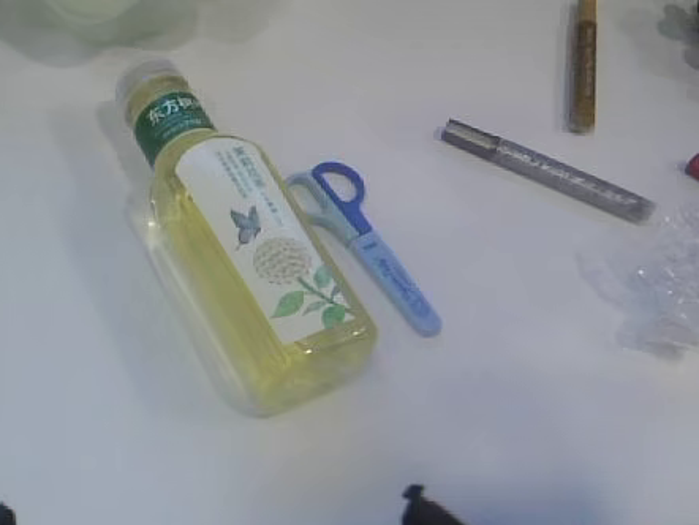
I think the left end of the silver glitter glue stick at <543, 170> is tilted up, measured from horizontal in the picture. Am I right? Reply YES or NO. YES
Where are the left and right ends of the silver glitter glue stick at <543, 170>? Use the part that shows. <444, 128> and <650, 215>
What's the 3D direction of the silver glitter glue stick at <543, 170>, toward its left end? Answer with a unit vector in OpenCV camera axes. x=-0.90, y=-0.43, z=0.02
